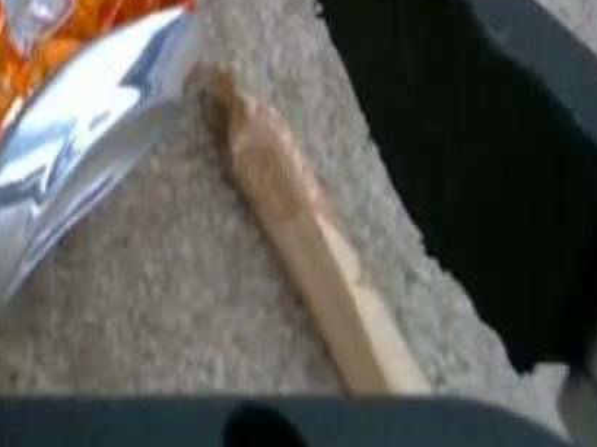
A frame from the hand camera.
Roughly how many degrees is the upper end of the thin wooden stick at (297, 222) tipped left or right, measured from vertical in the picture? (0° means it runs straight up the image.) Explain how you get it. Ends: upper (210, 64); lower (402, 410)
Result: Left by 29 degrees.
